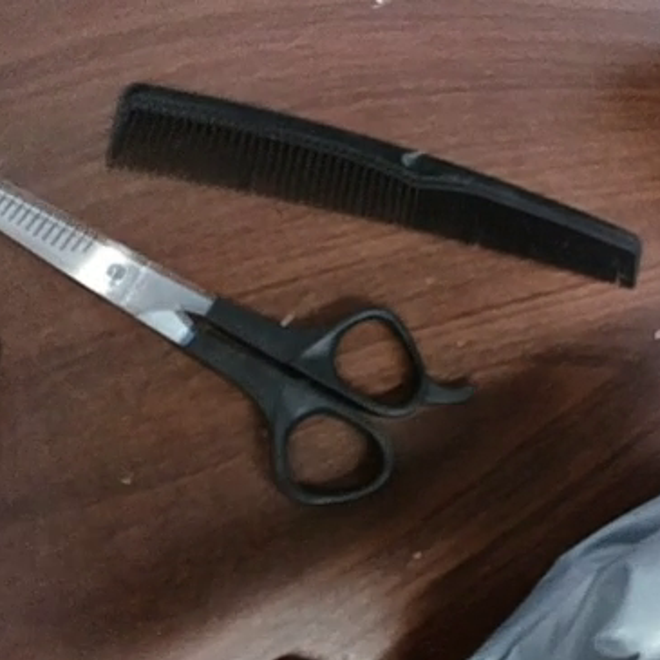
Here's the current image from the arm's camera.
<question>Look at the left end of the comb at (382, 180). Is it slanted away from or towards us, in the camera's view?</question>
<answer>towards</answer>
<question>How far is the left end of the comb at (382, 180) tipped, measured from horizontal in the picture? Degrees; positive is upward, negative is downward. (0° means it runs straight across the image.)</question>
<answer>16</answer>
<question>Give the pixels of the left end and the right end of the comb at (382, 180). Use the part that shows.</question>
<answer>(114, 119) and (639, 269)</answer>
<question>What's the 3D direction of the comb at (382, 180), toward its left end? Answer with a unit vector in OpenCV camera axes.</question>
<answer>x=-0.96, y=-0.18, z=-0.23</answer>
